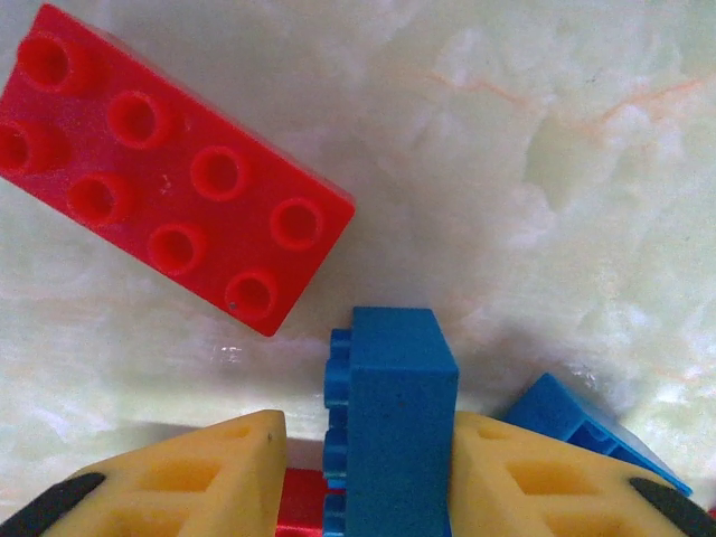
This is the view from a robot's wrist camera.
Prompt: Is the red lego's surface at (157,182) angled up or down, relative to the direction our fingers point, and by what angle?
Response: 17 degrees up

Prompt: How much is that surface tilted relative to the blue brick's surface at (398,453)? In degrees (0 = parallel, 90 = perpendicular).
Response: 3 degrees

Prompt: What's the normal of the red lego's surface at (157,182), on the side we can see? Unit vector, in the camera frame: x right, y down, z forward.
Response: [0.04, 0.20, -0.98]

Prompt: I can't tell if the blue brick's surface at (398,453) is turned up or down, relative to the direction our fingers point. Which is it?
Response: up

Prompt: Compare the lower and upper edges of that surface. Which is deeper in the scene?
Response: the lower edge

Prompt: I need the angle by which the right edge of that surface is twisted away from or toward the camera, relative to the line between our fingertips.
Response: 1 degree away from the camera

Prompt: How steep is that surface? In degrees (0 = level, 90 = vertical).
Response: 3 degrees

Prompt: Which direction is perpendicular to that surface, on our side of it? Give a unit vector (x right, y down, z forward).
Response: [0.00, 0.19, -0.98]

